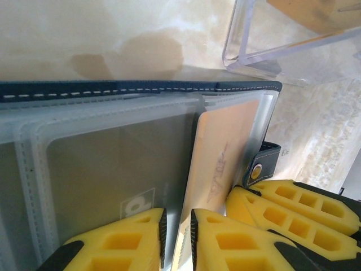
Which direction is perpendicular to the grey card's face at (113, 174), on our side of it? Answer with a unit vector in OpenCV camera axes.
(0.70, 0.30, -0.64)

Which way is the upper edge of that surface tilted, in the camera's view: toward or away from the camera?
Toward the camera

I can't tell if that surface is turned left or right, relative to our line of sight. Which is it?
Right

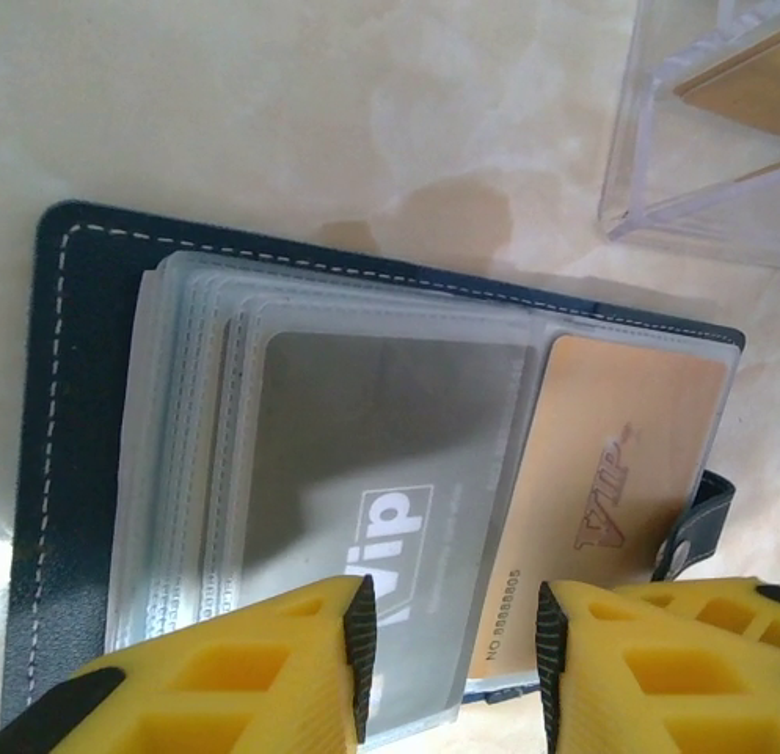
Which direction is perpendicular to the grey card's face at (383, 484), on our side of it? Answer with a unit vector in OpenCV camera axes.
(0.43, 0.29, -0.85)

